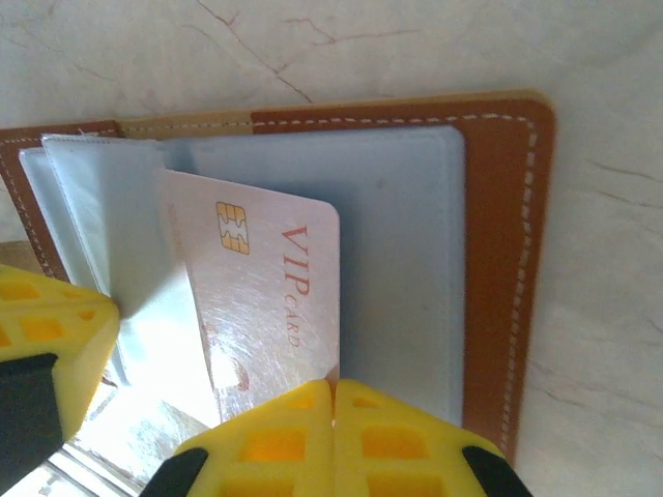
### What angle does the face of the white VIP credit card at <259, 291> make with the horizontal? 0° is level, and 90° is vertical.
4°

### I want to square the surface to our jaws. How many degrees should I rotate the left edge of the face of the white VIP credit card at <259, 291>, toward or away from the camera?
turn it toward the camera by 28°

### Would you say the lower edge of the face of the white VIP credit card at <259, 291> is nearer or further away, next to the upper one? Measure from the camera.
further away

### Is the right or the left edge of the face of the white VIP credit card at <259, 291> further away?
left

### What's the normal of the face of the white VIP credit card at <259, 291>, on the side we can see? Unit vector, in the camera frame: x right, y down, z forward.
[-0.47, 0.37, -0.80]

